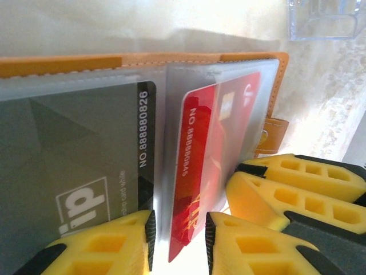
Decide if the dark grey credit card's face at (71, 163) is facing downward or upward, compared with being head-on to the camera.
Downward
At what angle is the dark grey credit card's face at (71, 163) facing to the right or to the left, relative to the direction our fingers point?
To the right by 44°
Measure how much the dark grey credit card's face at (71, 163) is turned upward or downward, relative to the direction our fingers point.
Downward by 5°
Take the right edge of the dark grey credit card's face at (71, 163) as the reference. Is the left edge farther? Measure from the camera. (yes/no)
No
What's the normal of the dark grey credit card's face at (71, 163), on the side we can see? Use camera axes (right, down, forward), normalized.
x=0.69, y=0.37, z=-0.62
